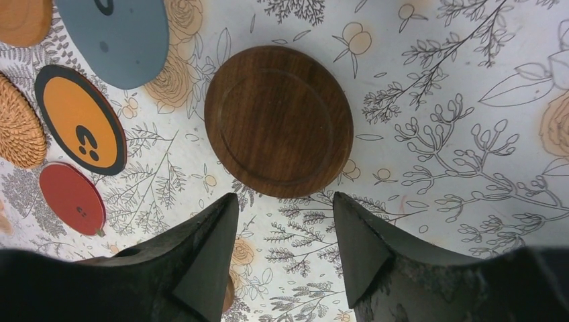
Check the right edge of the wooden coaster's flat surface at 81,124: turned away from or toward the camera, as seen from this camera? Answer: Toward
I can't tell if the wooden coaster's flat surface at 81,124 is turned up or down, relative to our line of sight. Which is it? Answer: Down
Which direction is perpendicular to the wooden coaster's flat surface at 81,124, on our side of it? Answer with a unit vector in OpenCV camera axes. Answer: (-0.34, 0.43, -0.83)
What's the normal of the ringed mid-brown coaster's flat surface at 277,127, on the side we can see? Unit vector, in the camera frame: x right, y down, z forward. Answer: (-0.34, 0.44, -0.83)
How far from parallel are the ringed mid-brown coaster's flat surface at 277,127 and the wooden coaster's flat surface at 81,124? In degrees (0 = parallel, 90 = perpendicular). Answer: 1 degree
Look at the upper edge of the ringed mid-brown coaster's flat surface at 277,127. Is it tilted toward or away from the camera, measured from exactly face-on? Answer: Toward
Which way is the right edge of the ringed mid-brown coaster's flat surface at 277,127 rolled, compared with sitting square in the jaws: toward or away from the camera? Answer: Toward
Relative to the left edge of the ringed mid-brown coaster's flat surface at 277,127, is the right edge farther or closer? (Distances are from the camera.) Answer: Closer
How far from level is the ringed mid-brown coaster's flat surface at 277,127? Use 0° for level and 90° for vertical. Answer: 1 degree
